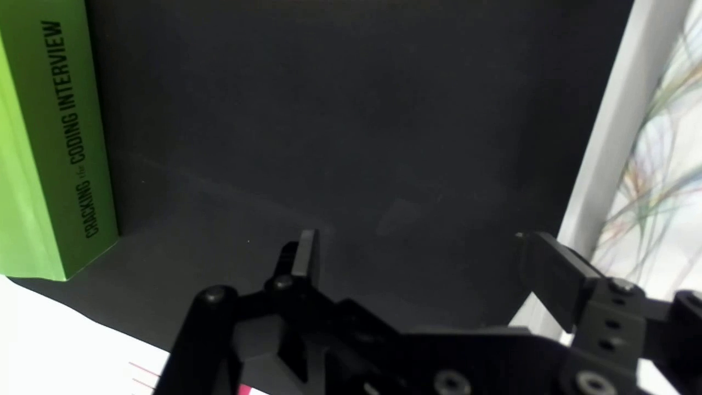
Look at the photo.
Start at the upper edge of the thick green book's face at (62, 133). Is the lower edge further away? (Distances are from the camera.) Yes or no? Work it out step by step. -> Normal (right, down, forward): (0.95, 0.28, -0.10)
Result: yes
